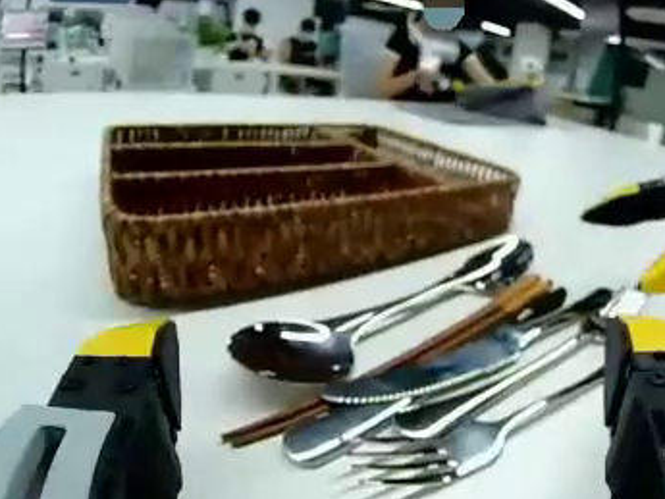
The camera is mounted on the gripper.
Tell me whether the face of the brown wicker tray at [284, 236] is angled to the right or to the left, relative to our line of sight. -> To the right.
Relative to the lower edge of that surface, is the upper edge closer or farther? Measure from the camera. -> Closer.
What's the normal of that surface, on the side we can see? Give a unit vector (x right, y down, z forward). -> (0.51, 0.37, -0.78)
